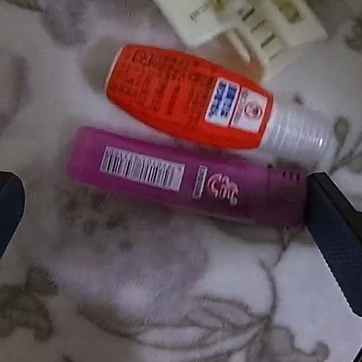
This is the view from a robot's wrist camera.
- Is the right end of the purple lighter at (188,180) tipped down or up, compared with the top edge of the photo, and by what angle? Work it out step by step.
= Ends: right (307,204); left (70,149)
Result: Down by 13 degrees
